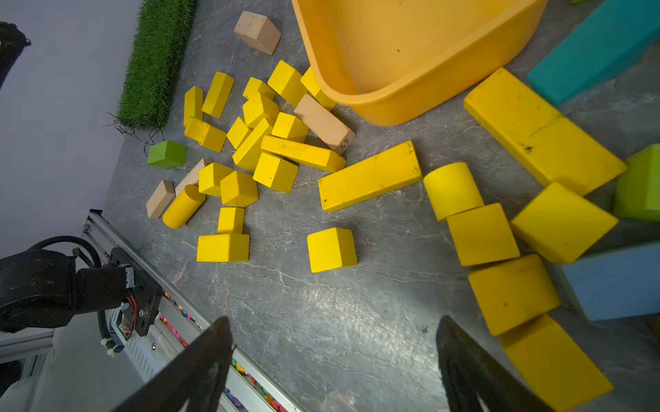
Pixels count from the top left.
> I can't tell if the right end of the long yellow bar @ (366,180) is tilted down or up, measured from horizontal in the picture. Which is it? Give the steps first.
Ends: right (417,159); left (319,199)
Result: Up.
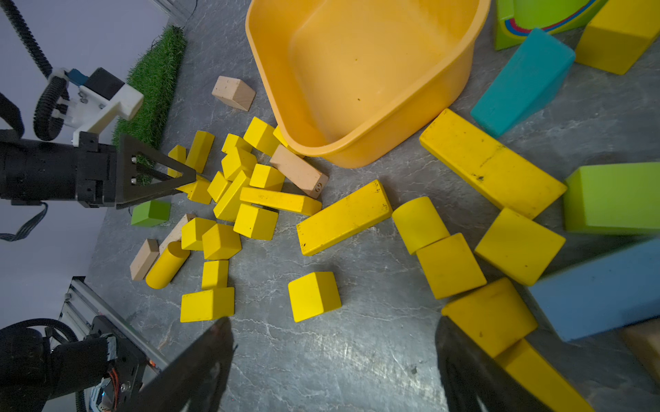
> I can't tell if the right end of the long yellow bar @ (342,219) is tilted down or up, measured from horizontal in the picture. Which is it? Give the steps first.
Ends: right (386,194); left (298,244)
Result: Up.
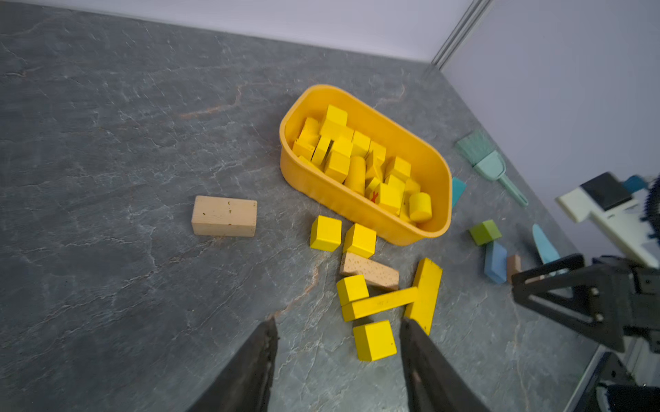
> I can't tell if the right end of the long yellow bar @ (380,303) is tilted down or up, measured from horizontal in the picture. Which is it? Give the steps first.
Ends: right (418,291); left (342,314)
Result: Up.
